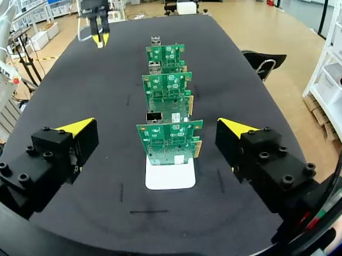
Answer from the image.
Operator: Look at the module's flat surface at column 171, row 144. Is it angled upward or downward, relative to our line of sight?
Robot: downward
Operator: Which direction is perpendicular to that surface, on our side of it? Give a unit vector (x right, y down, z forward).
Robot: x=0.03, y=0.84, z=-0.54
